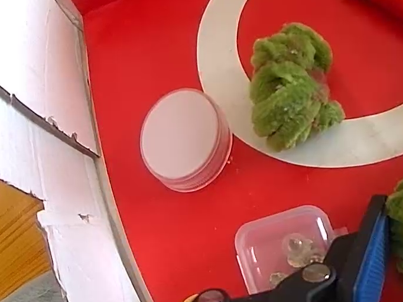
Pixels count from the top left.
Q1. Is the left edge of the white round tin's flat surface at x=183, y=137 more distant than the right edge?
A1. Yes.

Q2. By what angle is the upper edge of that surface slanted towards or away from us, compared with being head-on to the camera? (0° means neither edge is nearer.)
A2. 19° away from us.

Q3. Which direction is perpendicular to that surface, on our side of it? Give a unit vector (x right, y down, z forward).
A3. (-0.36, -0.27, -0.89)

